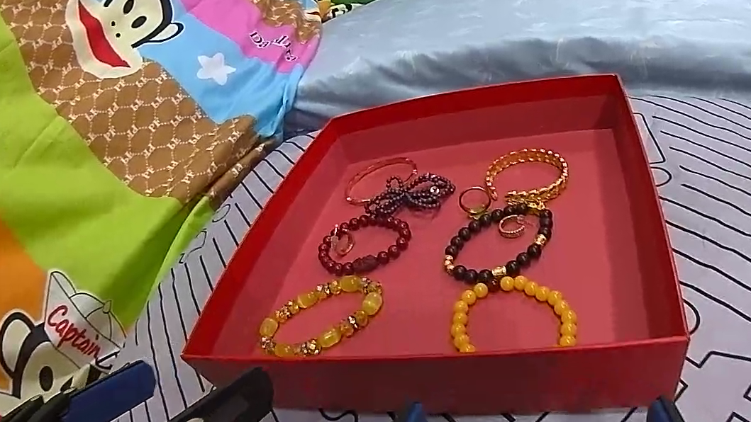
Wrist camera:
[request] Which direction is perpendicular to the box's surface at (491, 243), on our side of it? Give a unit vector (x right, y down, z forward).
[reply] (-0.37, -0.76, -0.53)
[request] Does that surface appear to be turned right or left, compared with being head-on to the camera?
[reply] left
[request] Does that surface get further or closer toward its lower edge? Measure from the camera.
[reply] closer
